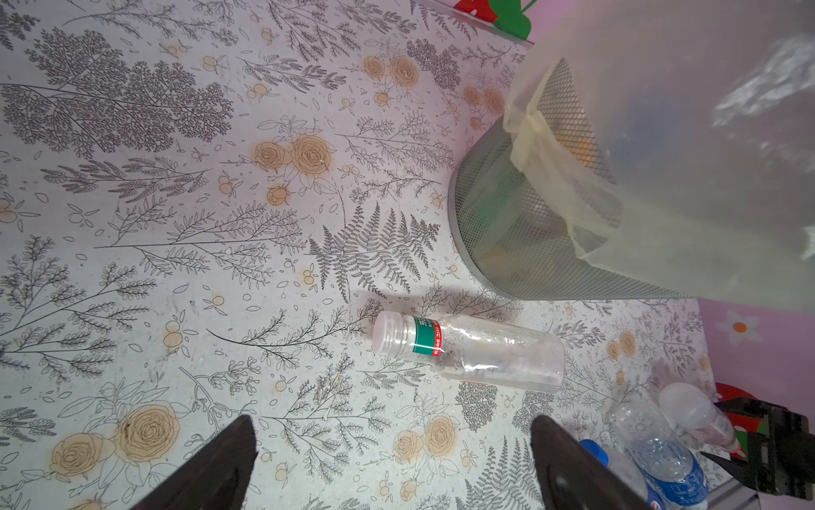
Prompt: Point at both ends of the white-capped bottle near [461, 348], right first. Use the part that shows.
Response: [563, 373] and [374, 327]

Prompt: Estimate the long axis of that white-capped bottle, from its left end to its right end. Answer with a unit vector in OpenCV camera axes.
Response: (0.96, 0.25, 0.14)

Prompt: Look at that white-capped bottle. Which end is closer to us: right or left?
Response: left

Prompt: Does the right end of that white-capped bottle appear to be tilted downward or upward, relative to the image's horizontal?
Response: down

